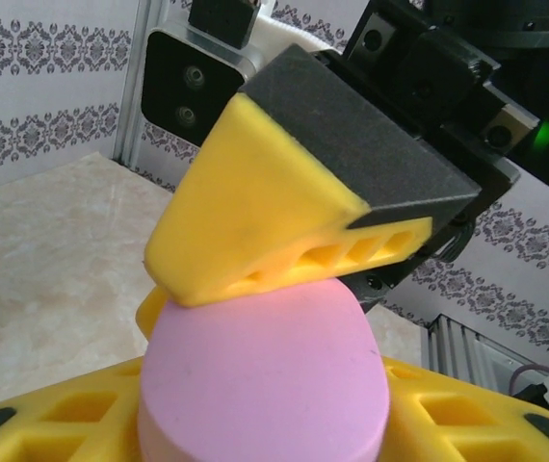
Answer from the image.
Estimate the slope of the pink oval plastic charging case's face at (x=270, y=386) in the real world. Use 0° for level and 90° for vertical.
13 degrees

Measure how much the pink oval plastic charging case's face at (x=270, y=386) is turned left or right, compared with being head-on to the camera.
Right by 10 degrees

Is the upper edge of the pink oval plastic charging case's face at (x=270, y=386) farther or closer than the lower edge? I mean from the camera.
Farther

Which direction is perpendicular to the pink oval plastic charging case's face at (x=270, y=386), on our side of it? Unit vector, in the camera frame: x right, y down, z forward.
x=0.14, y=-0.85, z=-0.51

